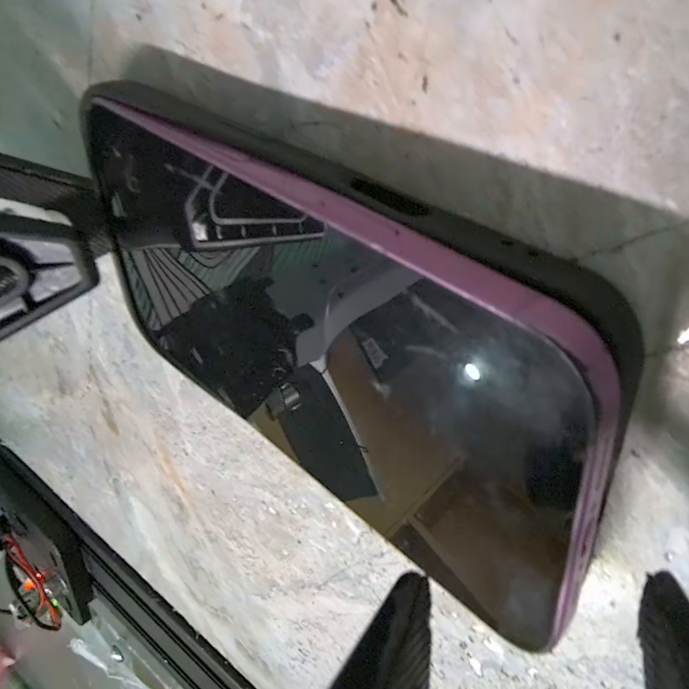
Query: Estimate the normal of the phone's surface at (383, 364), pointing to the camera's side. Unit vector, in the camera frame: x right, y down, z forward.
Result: [-0.73, 0.43, -0.53]
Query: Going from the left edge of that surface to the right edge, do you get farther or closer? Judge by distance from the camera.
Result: Closer.
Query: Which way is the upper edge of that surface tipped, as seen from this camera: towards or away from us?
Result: Towards.
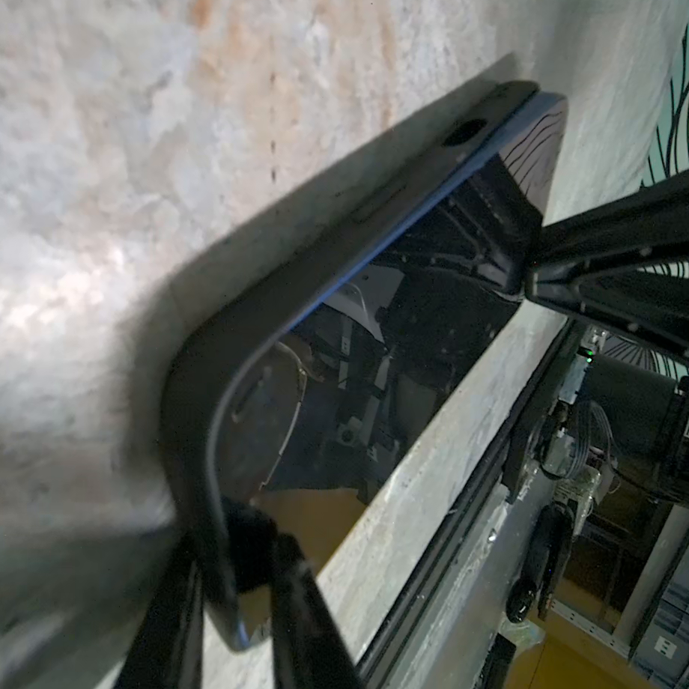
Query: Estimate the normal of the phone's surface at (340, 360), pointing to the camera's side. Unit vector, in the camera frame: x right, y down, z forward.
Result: [0.83, 0.31, -0.46]
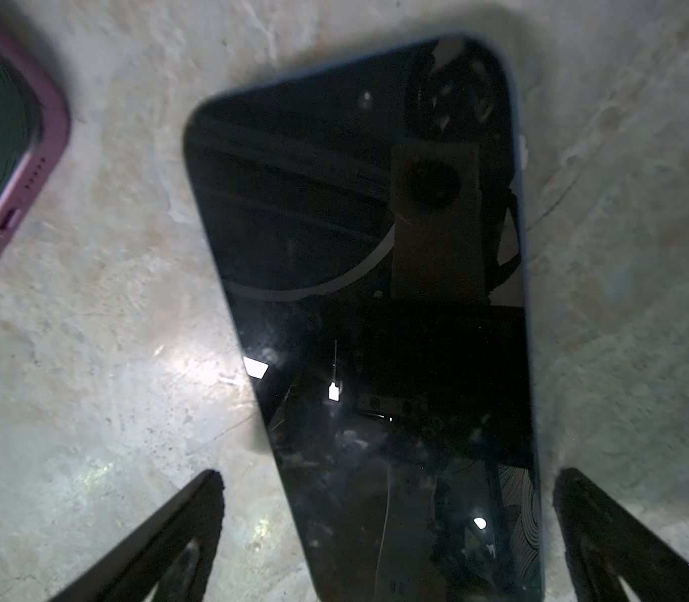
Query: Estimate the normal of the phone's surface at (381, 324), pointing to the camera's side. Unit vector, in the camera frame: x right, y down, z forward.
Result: [-0.24, 0.31, -0.92]
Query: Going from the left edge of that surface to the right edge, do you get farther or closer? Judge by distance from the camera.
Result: Closer.
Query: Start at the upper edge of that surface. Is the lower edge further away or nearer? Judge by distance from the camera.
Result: Further away.
